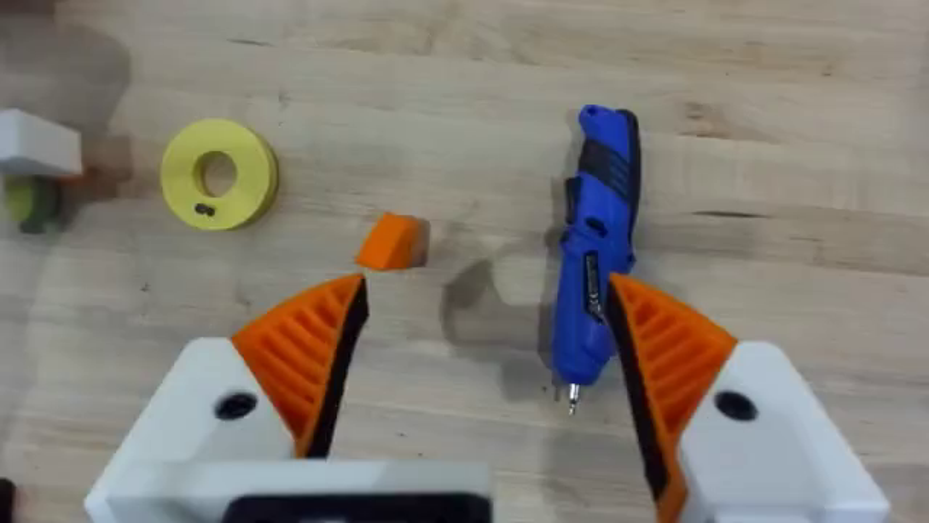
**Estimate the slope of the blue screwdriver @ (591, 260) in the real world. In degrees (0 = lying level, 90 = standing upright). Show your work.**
Ends: upper (618, 107); lower (565, 412)
Axis, lower to upper (right, down, forward): (0.18, -0.98, 0.03)
Up: (-0.07, 0.01, -1.00)
Result: 3 degrees

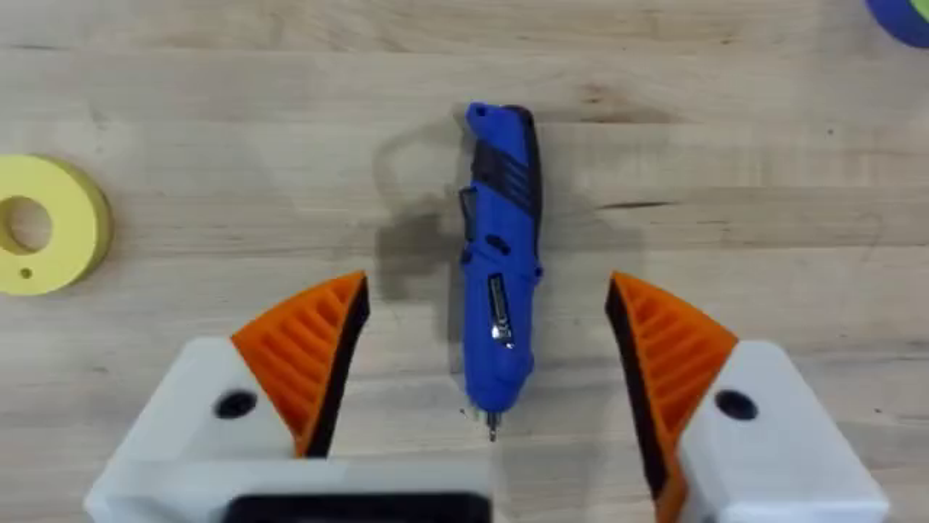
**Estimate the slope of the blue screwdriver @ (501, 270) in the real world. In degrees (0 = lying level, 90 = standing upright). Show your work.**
Ends: upper (507, 104); lower (496, 441)
Axis, lower to upper (right, down, forward): (0.03, -1.00, -0.09)
Up: (0.08, 0.14, -0.99)
Result: 3 degrees

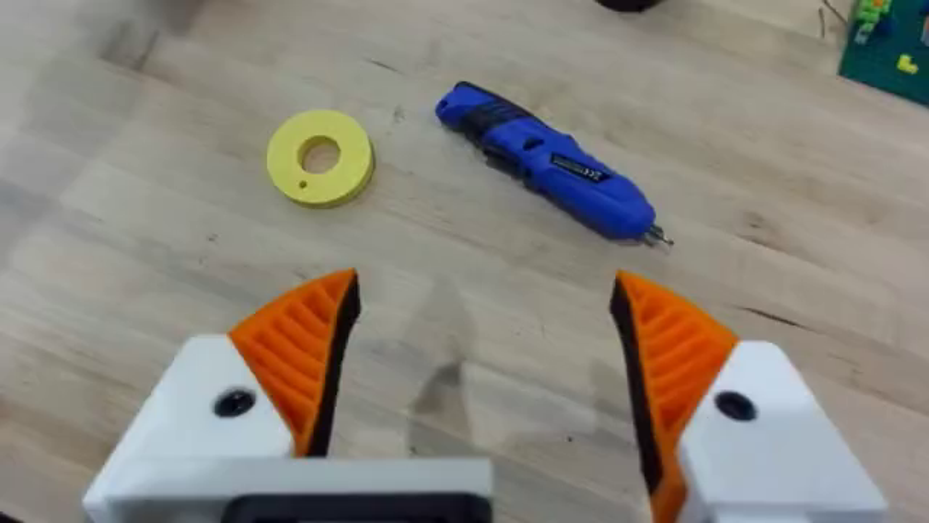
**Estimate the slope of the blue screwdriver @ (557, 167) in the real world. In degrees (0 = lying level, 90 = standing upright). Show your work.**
Ends: right (671, 245); left (445, 91)
Axis, left to right (right, down, forward): (0.77, 0.60, -0.23)
Up: (-0.01, -0.27, -0.96)
Result: 3 degrees

